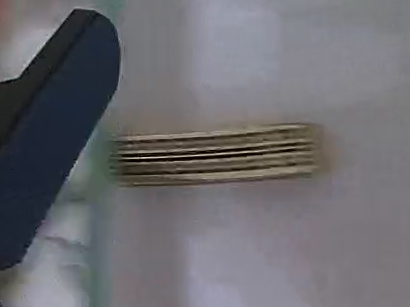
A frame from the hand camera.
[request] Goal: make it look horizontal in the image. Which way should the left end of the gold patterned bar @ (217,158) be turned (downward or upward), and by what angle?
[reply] Turn it up by 4°.
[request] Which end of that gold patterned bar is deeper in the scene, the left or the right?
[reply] Left.
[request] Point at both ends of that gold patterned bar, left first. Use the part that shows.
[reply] (109,161) and (324,148)
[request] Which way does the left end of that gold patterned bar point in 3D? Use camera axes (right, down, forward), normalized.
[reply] [-0.94, 0.09, 0.32]
